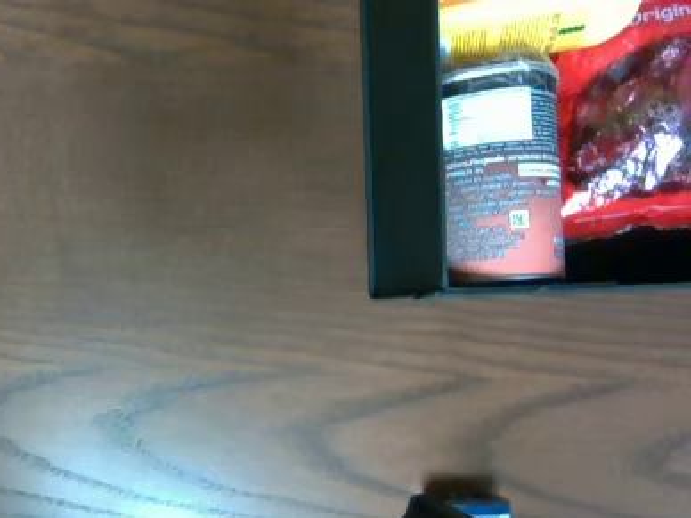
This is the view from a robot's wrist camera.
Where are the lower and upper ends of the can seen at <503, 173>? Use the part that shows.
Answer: <503, 283> and <503, 56>
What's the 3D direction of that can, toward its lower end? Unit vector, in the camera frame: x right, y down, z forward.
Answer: [0.02, 1.00, -0.09]
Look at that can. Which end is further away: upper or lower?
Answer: upper
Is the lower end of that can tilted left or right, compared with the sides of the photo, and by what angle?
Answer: 0°
